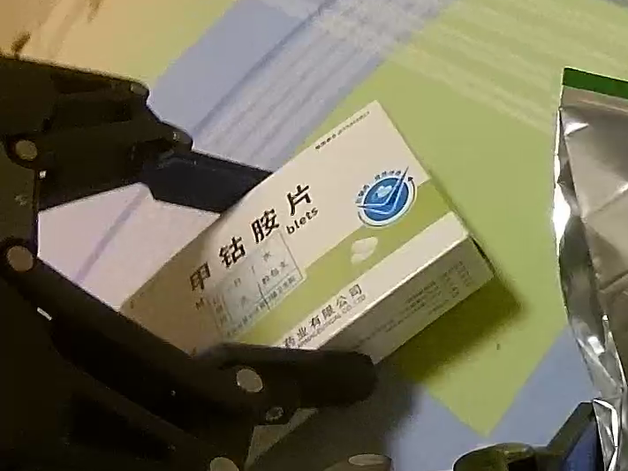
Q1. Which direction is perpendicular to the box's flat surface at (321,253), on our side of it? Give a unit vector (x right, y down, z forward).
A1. [-0.49, -0.46, -0.74]

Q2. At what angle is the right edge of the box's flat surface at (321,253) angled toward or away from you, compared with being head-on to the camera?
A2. 33 degrees toward me

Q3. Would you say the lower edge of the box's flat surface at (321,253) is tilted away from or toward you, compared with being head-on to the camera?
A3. toward me

